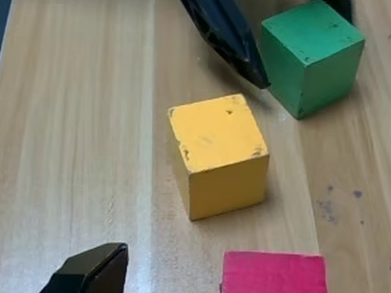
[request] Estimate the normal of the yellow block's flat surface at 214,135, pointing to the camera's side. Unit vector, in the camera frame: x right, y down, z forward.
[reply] (-0.01, -0.67, -0.74)
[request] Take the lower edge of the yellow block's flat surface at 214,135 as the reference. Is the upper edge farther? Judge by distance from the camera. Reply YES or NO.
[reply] YES
